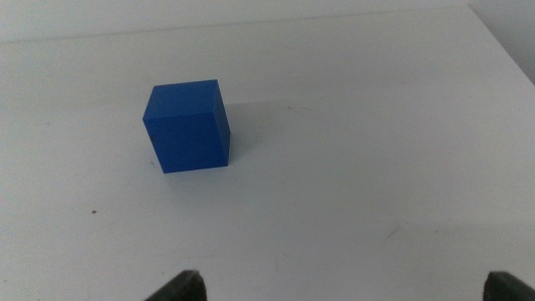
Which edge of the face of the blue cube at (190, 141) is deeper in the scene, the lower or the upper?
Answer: lower
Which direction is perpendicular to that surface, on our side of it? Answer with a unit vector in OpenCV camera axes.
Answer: x=0.05, y=0.61, z=-0.79
